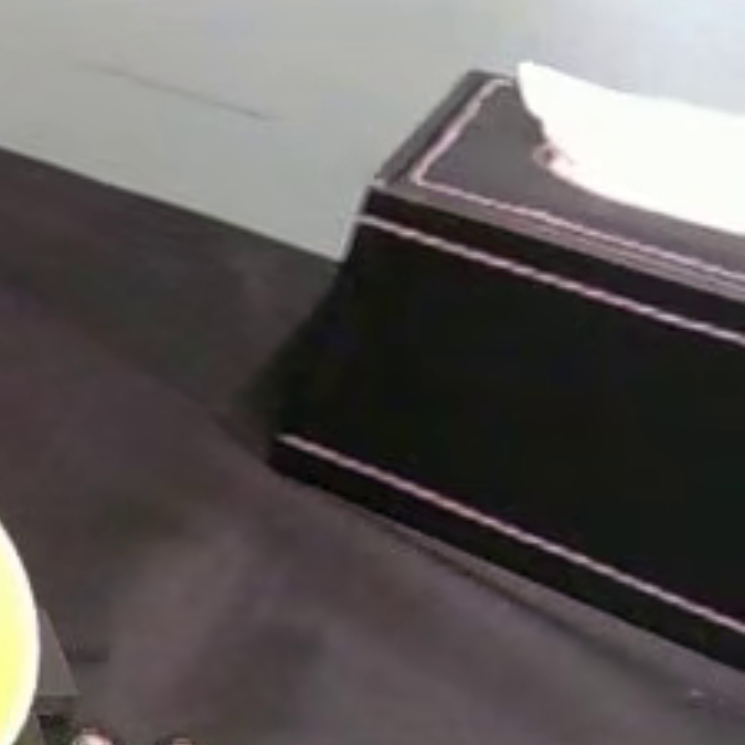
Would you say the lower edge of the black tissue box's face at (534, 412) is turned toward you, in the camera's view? No
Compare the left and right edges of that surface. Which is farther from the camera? The left edge
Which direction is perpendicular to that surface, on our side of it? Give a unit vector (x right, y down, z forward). x=-0.25, y=0.41, z=-0.87
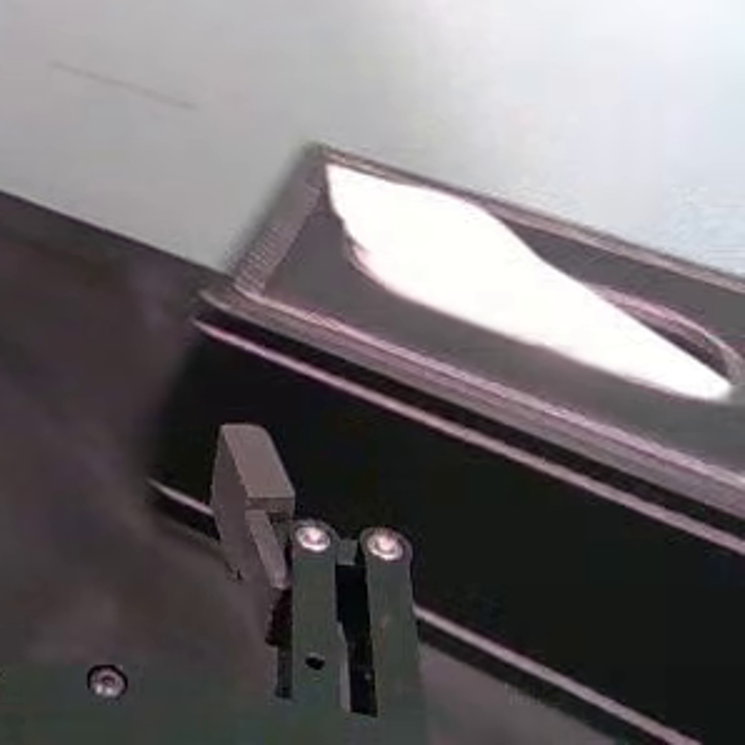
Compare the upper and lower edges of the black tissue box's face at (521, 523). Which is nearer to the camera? The upper edge
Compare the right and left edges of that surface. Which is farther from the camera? The left edge
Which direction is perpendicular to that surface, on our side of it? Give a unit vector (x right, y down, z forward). x=-0.22, y=0.56, z=-0.80
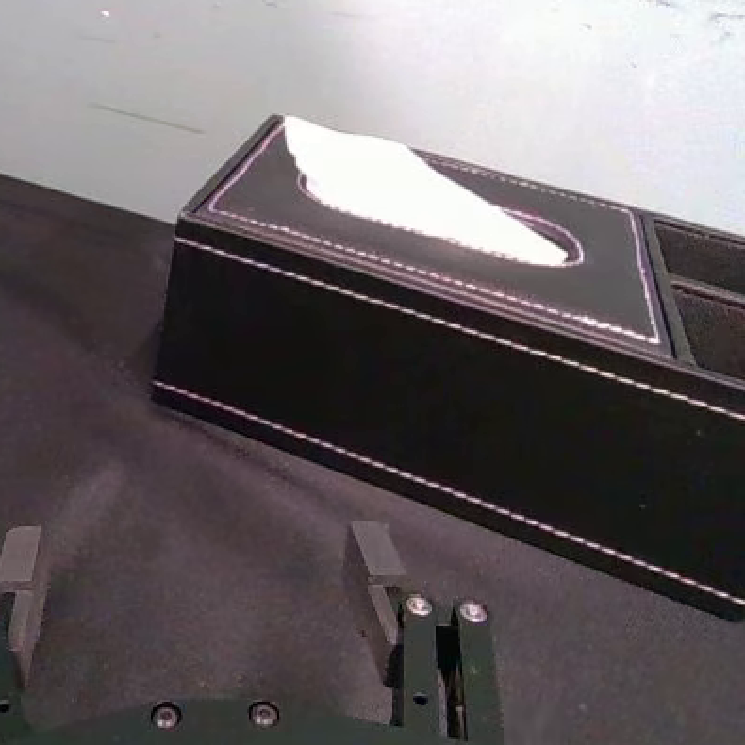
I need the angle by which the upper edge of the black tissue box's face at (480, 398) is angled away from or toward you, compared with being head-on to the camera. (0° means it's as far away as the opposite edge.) Toward me by 36 degrees
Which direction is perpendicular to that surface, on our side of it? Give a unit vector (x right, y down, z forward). x=-0.18, y=0.57, z=-0.80
